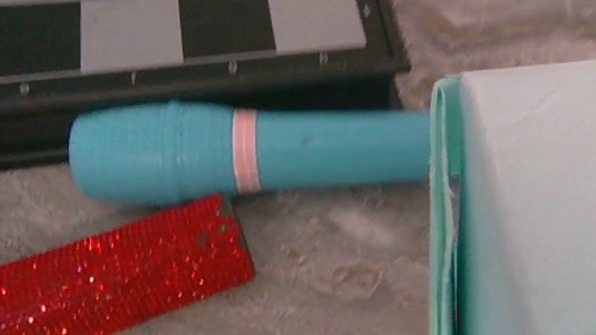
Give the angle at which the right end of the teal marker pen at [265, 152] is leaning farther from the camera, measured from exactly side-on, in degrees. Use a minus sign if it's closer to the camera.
1
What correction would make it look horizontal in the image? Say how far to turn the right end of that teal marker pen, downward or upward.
turn it 1 degree downward
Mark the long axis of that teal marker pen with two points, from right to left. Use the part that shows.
[429, 148] and [69, 156]
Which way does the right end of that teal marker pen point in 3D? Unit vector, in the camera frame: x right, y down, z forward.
[1.00, -0.03, 0.07]
